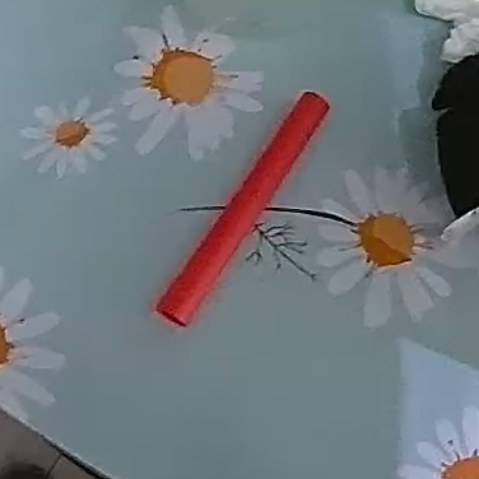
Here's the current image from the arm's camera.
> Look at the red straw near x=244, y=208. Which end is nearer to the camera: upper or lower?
the lower end
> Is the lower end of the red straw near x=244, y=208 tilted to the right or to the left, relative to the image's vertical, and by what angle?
34° to the left
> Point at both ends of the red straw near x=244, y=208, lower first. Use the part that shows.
x=167, y=320 and x=319, y=94
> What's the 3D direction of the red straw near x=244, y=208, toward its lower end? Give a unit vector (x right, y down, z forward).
[-0.53, 0.79, -0.32]
